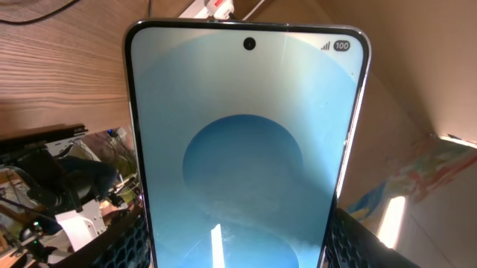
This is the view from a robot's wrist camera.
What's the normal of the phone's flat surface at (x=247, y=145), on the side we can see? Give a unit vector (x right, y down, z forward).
x=0.05, y=0.34, z=-0.94
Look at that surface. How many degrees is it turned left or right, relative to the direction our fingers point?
3 deg right
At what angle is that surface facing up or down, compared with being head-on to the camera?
23 deg down
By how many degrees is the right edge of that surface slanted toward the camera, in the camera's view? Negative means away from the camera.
-5
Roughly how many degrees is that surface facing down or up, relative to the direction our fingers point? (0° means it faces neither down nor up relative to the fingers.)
6 deg up
